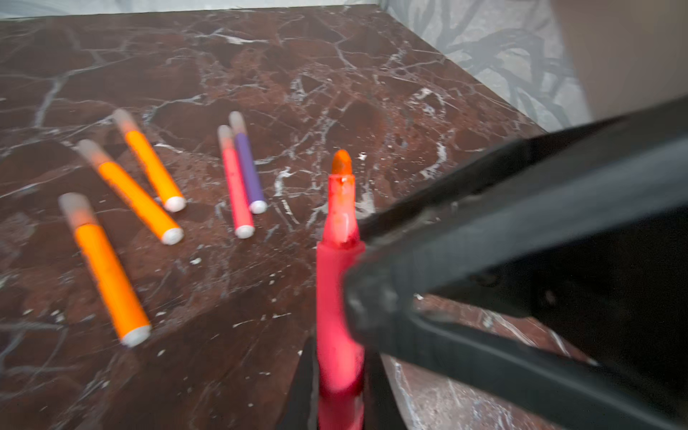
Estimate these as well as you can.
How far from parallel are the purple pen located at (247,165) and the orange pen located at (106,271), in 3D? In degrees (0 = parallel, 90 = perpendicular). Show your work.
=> Ends: lower (259,213); upper (234,111)
Axis, upper to lower (right, down, forward): [0.38, 0.81, -0.45]
Other ends: upper (68,193); lower (141,342)
Other axis, lower to upper: [-0.68, -0.68, 0.28]
Result: 21°.
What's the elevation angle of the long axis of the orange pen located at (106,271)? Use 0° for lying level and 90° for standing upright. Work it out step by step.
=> Ends: upper (68,193); lower (141,342)
Axis, lower to upper (right, down, forward): [-0.68, -0.68, 0.28]
Up: [0.22, -0.54, -0.81]
Result: 1°.
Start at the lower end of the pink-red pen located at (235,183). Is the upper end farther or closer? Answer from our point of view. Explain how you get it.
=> Ends: upper (222,125); lower (246,238)
Axis, lower to upper (right, down, forward): [-0.37, -0.81, 0.45]
Result: Farther.
